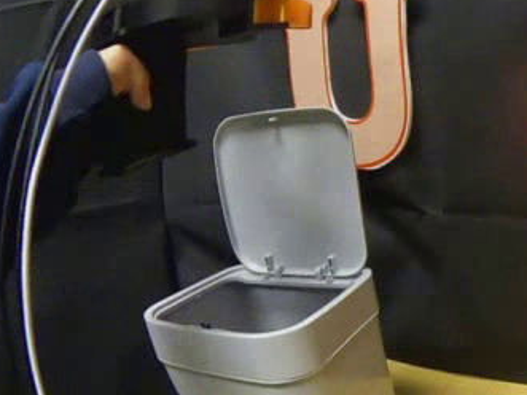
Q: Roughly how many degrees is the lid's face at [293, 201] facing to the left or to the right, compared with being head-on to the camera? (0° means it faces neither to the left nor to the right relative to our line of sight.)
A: Left by 32 degrees
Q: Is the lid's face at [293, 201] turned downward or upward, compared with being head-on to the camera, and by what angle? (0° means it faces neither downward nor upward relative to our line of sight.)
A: Down by 14 degrees
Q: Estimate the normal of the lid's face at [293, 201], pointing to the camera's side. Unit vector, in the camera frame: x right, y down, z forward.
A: [-0.57, 0.20, -0.80]
